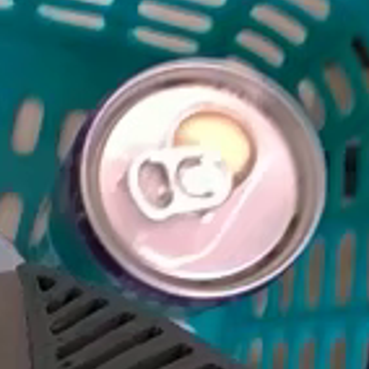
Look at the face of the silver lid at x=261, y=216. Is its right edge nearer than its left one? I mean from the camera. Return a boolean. False
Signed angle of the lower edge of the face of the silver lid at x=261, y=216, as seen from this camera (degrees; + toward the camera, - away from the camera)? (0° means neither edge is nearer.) 10
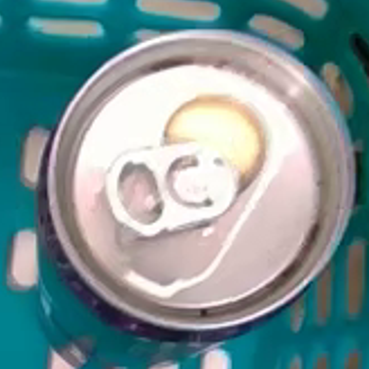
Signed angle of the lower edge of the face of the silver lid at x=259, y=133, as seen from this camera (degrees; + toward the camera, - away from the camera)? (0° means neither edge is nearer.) 17
